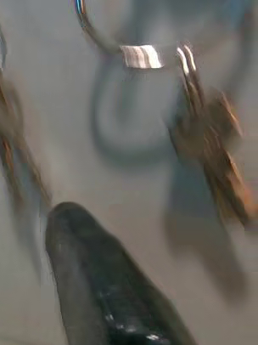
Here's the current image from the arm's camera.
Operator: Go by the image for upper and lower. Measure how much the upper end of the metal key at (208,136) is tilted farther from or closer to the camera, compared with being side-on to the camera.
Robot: closer by 5 degrees
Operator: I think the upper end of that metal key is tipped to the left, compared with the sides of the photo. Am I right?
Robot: yes
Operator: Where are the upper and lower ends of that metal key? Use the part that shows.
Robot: (177,49) and (239,225)
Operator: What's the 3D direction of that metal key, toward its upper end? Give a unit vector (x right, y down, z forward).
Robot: x=-0.33, y=-0.94, z=-0.11
